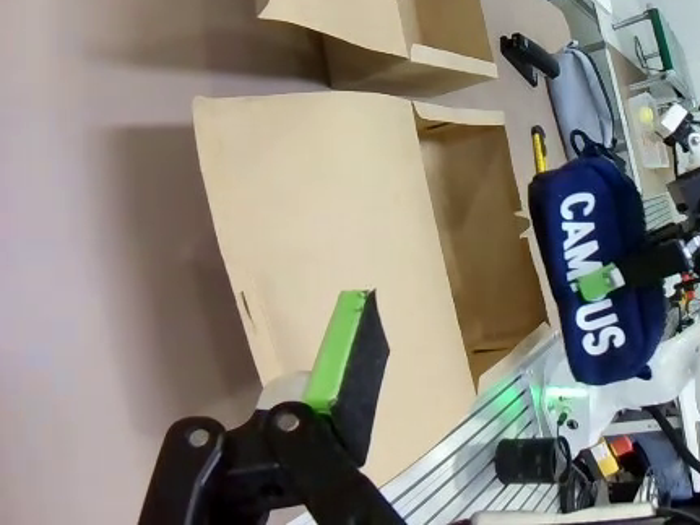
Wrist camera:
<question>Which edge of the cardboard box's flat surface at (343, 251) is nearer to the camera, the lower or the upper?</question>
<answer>lower</answer>
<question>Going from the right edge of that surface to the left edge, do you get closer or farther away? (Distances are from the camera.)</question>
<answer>closer</answer>
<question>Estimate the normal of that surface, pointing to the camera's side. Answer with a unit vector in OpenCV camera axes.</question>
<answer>x=0.73, y=-0.14, z=-0.67</answer>
